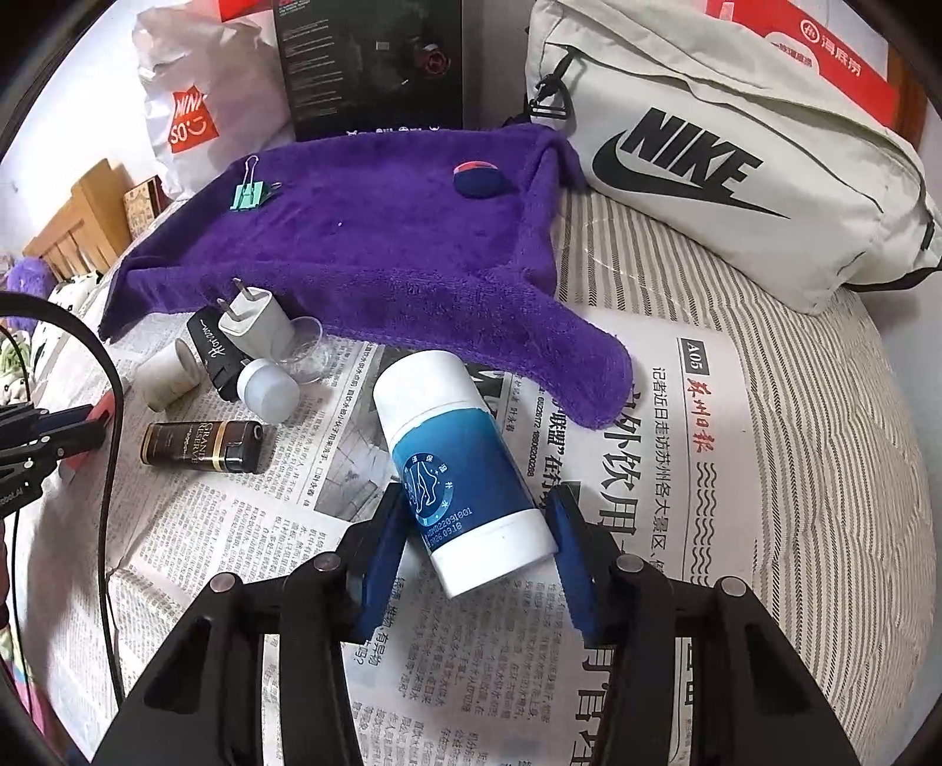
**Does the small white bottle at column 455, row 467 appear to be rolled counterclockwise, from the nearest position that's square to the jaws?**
Yep.

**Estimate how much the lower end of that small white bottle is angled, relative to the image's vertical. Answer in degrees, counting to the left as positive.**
-22

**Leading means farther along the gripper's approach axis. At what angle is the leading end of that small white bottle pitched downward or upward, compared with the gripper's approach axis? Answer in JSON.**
{"direction": "up", "degrees": 44}

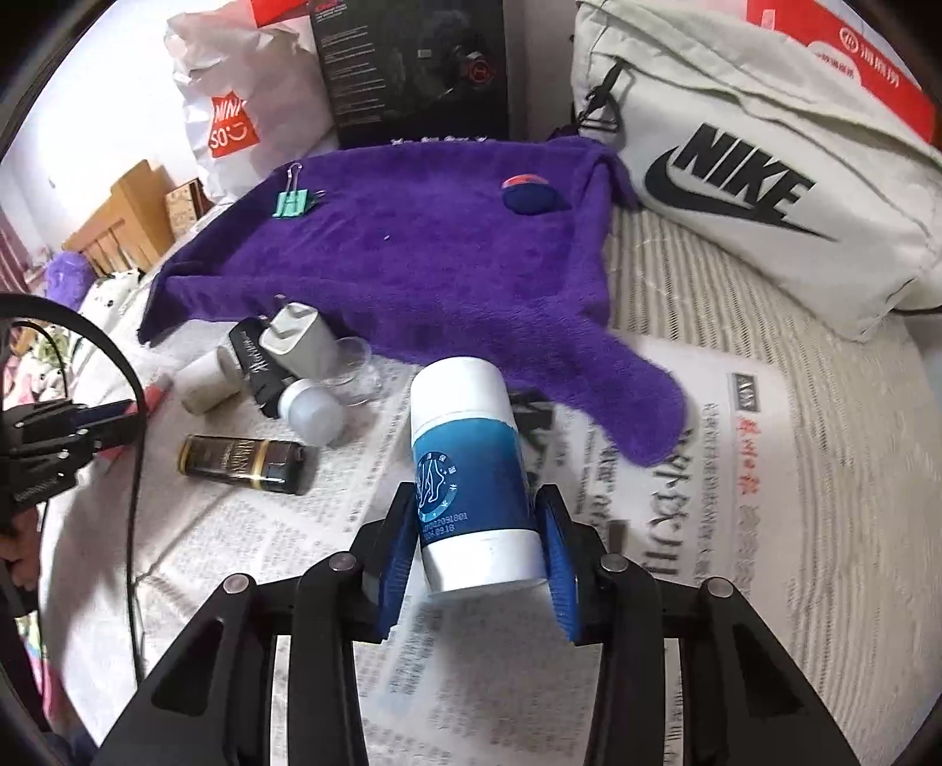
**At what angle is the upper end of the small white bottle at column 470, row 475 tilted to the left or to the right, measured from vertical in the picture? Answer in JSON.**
{"direction": "left", "degrees": 7}

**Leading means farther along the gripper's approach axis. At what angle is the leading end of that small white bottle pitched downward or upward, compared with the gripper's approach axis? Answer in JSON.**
{"direction": "up", "degrees": 43}

